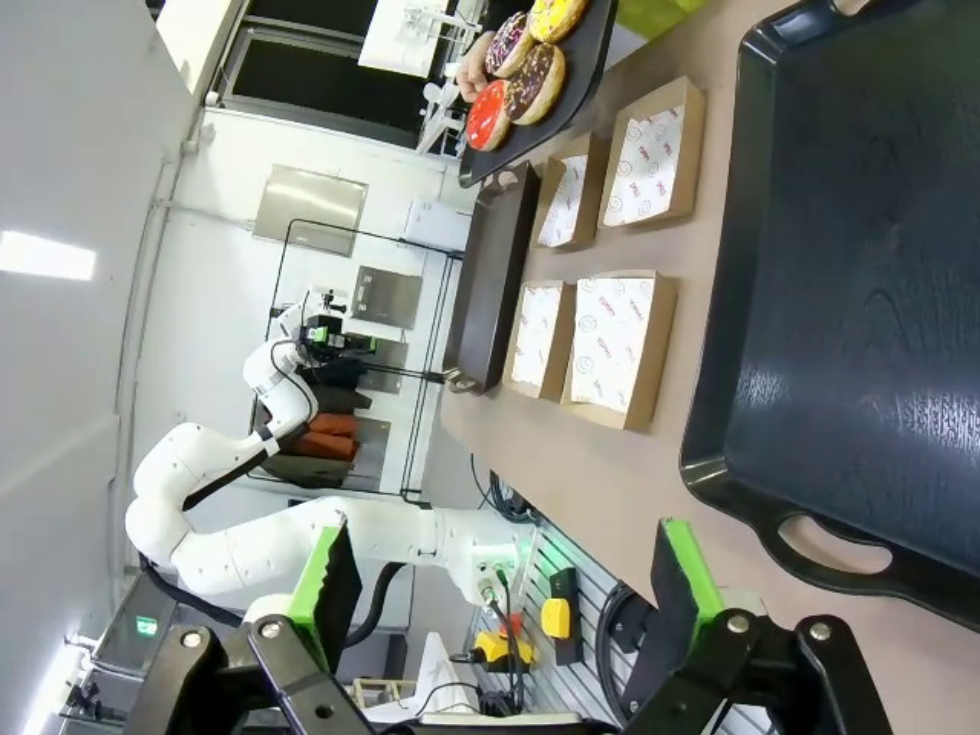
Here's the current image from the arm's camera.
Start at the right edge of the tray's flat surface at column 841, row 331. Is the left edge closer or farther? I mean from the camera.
Farther
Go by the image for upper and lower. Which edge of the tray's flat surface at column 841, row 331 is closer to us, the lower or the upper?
The lower edge
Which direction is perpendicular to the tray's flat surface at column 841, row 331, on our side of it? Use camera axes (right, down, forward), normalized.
[-0.92, -0.18, -0.34]
